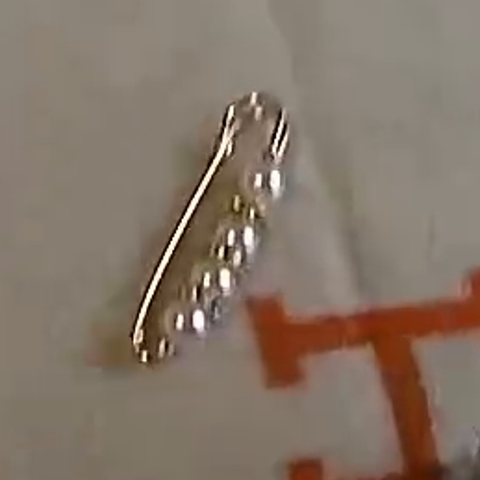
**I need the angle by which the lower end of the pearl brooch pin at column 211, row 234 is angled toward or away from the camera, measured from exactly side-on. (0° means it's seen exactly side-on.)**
28 deg toward

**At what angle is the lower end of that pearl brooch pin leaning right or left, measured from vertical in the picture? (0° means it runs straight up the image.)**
25 deg left

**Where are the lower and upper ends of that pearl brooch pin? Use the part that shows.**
column 148, row 368 and column 275, row 100

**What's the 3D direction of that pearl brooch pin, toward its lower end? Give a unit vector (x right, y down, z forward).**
(-0.37, 0.80, -0.46)

